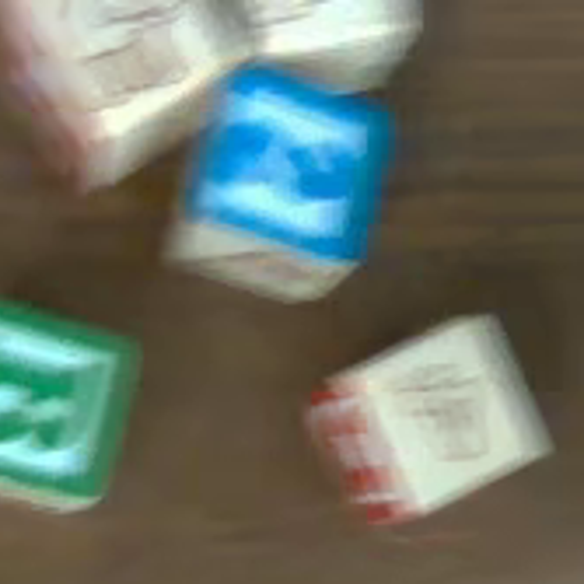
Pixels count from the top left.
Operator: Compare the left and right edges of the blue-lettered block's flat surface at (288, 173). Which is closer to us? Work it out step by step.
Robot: Normal (right, down, forward): [0.19, -0.21, -0.96]
Result: left
